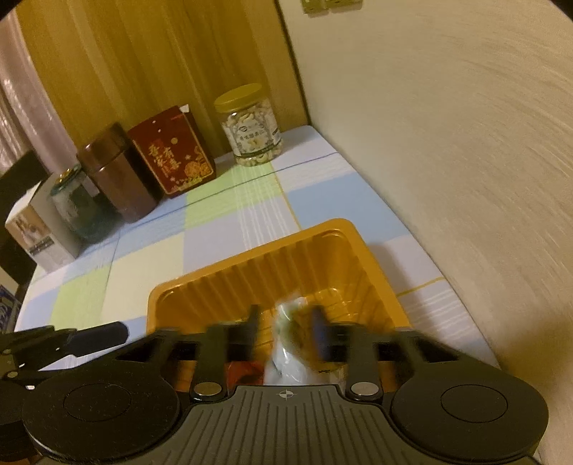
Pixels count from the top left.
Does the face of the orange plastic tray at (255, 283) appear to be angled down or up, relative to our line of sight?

Down

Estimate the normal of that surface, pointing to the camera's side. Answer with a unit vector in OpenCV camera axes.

[0.16, 0.43, -0.89]

